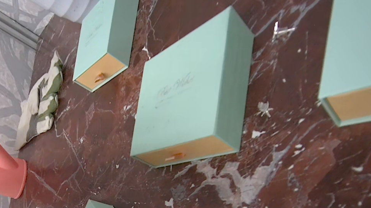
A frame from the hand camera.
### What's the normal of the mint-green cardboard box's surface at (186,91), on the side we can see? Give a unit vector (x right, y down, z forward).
x=-0.63, y=-0.43, z=-0.64

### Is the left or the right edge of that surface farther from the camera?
left

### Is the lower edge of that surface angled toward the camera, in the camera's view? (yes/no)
yes

